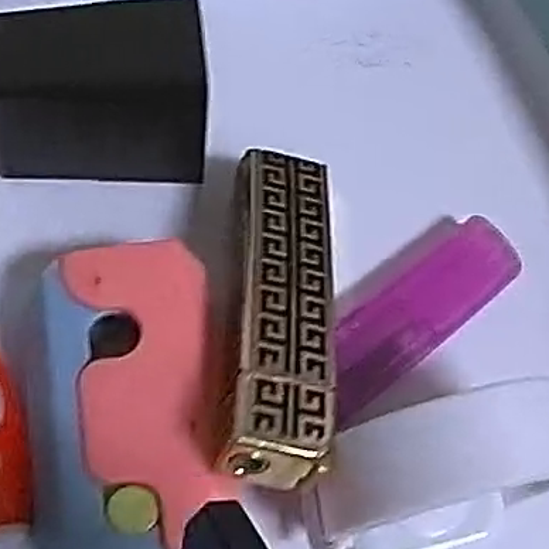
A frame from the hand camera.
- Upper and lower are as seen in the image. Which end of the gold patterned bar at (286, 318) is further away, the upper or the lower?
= Upper
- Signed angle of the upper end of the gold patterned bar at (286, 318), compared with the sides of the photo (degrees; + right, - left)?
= 2
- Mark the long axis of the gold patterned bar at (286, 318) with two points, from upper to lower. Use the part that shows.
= (288, 149) and (275, 486)
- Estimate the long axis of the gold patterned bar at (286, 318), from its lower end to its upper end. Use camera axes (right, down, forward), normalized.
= [0.03, -0.77, 0.64]
